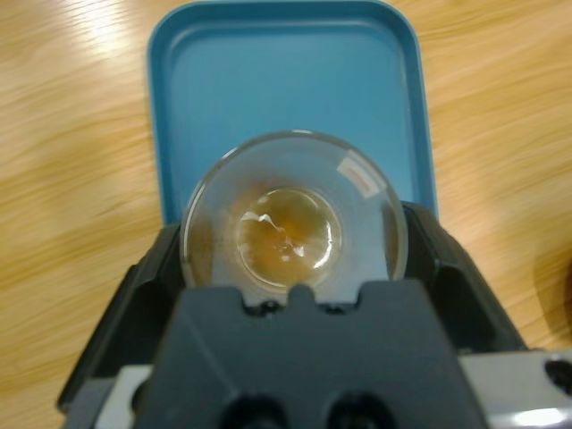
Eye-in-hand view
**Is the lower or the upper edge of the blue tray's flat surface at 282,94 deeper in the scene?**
upper

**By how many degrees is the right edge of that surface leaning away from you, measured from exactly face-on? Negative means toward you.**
4

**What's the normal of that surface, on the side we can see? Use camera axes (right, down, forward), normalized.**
[0.07, -0.08, -0.99]

